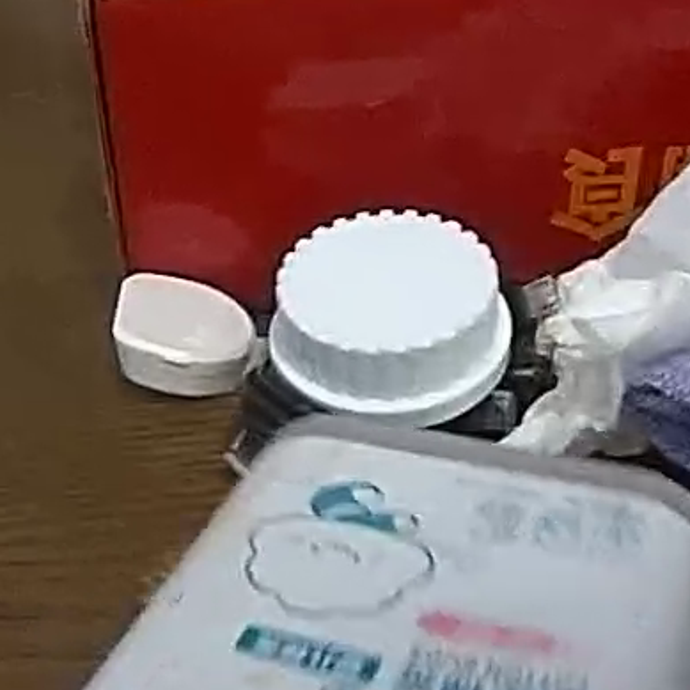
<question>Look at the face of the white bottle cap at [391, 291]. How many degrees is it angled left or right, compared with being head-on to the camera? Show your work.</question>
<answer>Normal (right, down, forward): [-0.05, -0.71, -0.70]
Result: left by 3°</answer>
